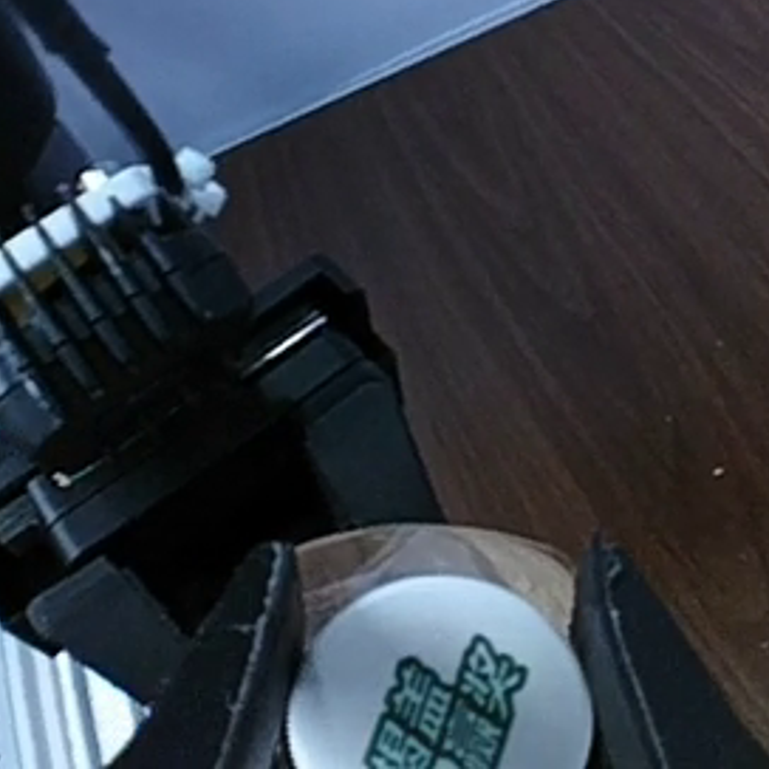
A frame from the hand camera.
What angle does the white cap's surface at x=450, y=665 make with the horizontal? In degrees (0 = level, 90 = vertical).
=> 20°
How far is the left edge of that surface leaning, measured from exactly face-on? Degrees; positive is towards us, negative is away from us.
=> 5
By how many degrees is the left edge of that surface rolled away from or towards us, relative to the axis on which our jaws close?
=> 4° towards
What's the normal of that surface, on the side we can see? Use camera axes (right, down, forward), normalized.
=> [0.02, -0.33, -0.94]
